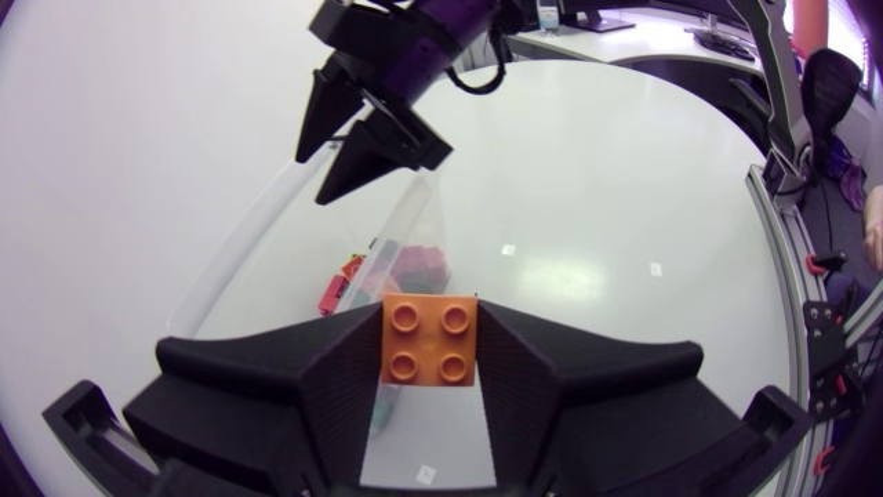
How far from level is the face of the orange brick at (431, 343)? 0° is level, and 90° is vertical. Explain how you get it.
Normal (right, down, forward): [0.00, -0.11, -0.99]
Up: [-0.22, -0.62, -0.75]
Result: 36°
